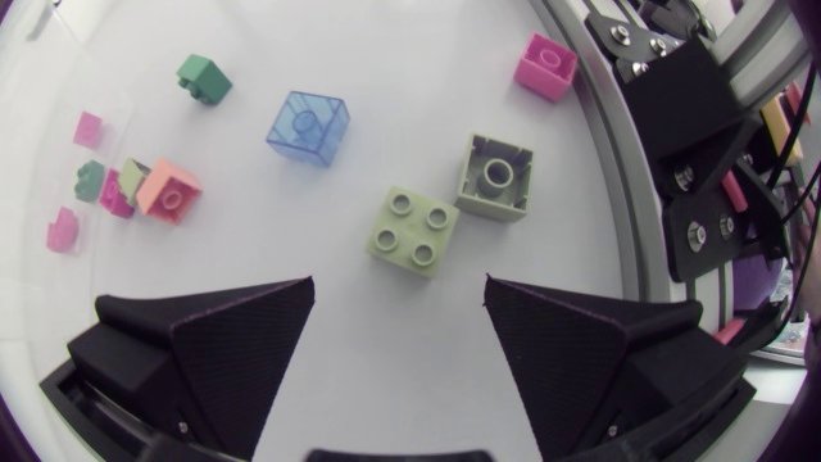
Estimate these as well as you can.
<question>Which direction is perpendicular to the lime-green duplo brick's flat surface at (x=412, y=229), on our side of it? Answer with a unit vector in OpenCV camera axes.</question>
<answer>x=-0.09, y=-0.15, z=-0.99</answer>
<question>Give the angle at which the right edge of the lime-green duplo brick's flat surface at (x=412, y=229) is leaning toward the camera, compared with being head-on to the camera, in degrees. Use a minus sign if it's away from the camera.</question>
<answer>5</answer>
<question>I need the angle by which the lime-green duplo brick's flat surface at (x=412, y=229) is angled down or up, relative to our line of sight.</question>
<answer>9° up</answer>
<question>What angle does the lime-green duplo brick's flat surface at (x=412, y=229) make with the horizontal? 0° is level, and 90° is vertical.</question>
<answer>4°</answer>
